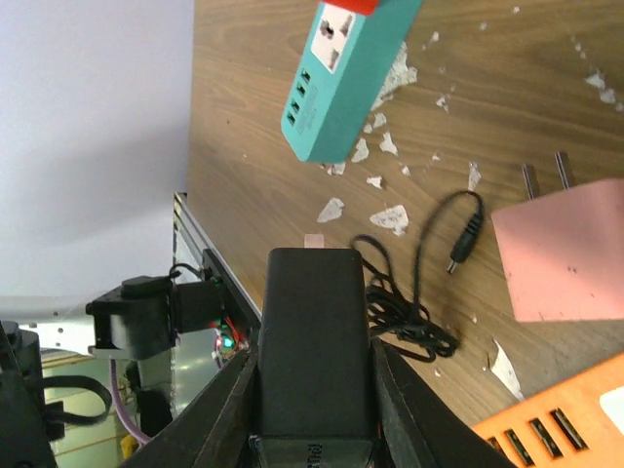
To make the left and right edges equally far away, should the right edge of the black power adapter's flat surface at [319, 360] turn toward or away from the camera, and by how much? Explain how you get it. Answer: Normal (right, down, forward): [-0.03, -0.63, -0.78]
Result: turn it away from the camera by 1°
